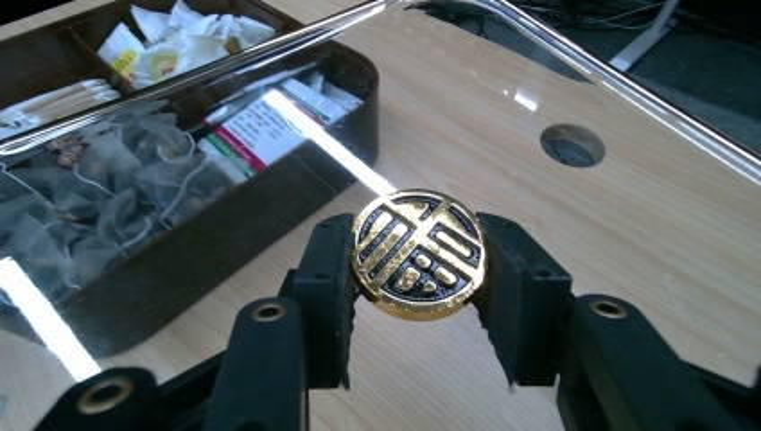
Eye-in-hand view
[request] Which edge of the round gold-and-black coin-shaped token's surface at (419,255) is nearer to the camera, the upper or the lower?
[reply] the lower edge
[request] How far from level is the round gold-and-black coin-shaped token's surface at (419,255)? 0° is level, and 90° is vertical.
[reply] 4 deg
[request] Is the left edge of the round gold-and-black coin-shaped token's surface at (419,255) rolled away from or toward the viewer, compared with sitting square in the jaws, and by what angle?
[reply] away from the viewer by 5 deg
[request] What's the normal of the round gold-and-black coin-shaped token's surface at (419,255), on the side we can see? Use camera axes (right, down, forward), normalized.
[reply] x=-0.07, y=-0.56, z=-0.83
